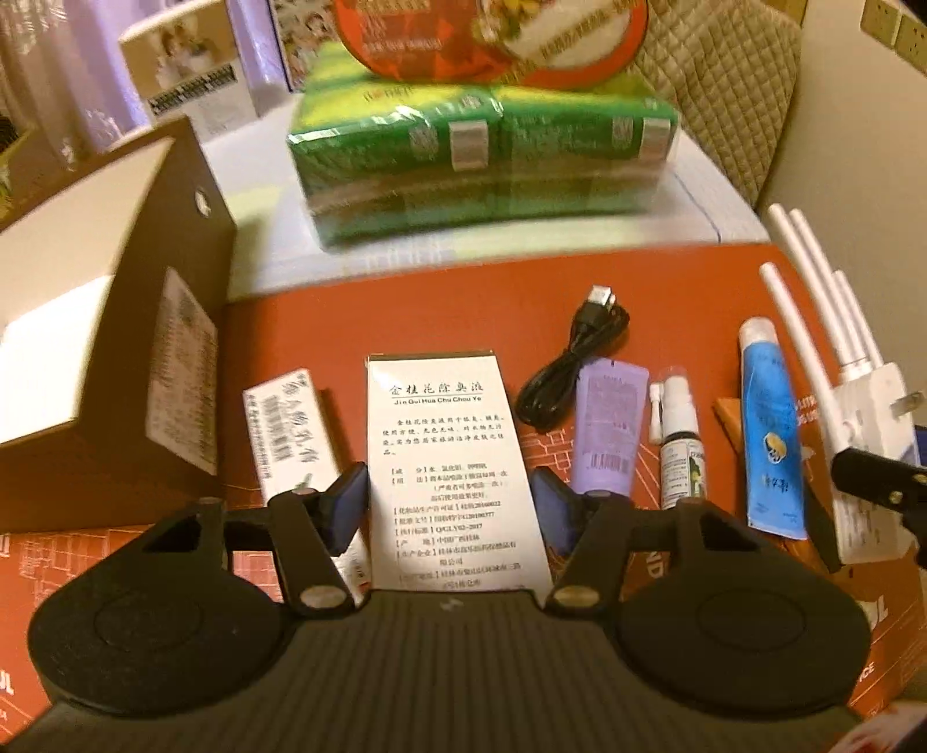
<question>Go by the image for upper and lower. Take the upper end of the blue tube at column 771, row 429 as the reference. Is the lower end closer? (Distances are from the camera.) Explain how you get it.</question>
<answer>Ends: lower column 772, row 542; upper column 755, row 317
Axis, upper to lower (right, down, forward): [-0.27, 0.82, -0.50]
Result: Yes.</answer>
